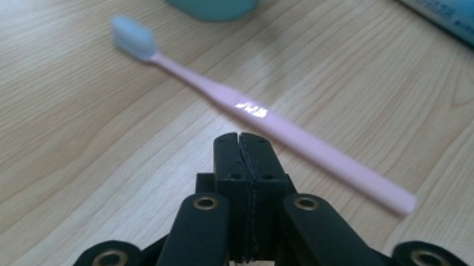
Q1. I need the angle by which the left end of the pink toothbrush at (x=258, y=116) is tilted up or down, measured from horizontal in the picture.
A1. 31° up

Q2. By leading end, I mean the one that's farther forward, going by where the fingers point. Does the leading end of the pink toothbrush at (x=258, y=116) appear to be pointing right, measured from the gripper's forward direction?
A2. no

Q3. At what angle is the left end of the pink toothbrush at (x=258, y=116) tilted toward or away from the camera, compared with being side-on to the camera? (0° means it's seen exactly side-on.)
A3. 6° away

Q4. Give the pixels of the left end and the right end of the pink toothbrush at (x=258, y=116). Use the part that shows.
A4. (x=108, y=28) and (x=414, y=208)

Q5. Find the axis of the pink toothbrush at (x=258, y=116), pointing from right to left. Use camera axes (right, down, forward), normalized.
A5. x=-0.85, y=-0.51, z=0.12

